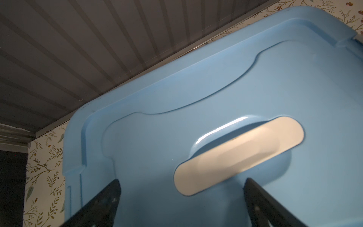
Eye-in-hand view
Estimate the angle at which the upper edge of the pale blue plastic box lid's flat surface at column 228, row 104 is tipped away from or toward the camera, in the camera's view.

away from the camera by 27°

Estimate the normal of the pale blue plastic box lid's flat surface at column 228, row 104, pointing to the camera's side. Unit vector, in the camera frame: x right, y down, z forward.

(-0.18, -0.40, -0.90)

